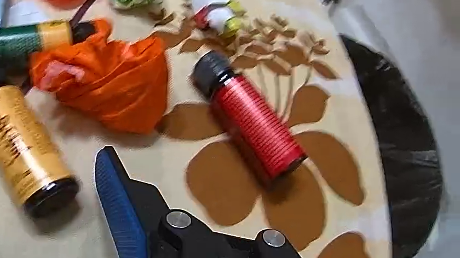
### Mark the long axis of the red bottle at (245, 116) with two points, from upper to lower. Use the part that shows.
(199, 59) and (287, 175)

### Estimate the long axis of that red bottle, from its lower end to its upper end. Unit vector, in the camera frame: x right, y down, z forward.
(-0.59, -0.76, 0.27)

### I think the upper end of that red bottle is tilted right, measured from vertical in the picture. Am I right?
no

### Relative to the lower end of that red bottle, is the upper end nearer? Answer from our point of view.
no

